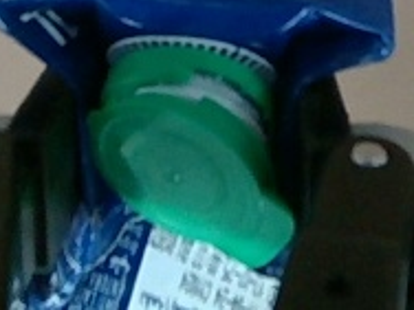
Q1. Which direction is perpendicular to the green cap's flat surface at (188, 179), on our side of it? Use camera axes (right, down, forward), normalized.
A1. [-0.27, 0.72, -0.64]

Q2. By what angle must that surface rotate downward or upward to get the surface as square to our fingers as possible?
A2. Turn it 19 degrees up.

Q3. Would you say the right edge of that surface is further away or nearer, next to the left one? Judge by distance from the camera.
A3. Nearer.

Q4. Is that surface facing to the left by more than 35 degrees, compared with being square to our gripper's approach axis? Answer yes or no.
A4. No.

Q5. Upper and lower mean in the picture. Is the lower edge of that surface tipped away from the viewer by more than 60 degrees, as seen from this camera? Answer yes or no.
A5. No.

